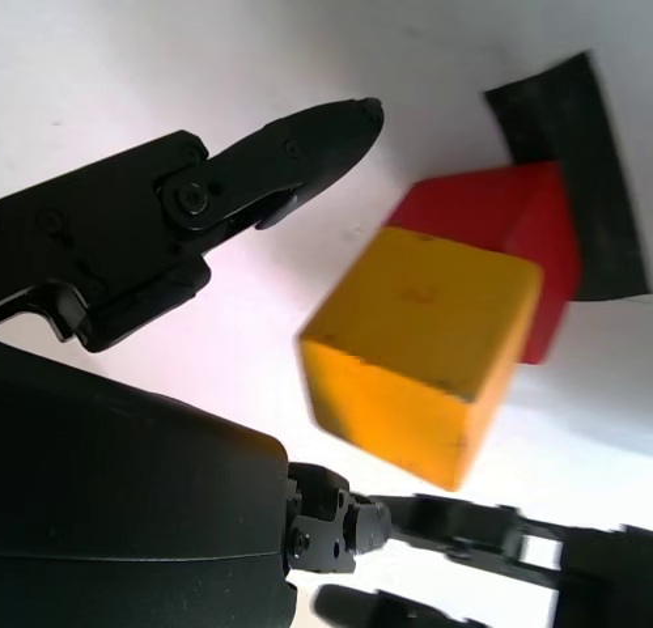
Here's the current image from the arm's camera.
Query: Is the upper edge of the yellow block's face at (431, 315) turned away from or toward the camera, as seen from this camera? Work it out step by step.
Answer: Normal (right, down, forward): (-0.19, -0.66, -0.73)
Result: away
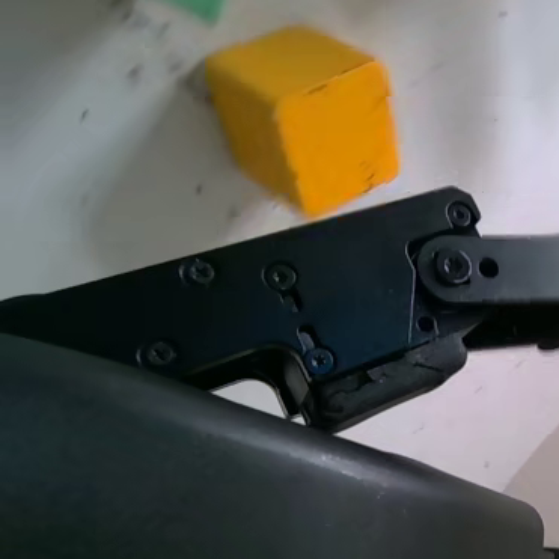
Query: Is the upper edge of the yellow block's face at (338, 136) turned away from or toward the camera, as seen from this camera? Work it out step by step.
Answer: Normal (right, down, forward): (0.43, 0.49, -0.76)
Result: toward
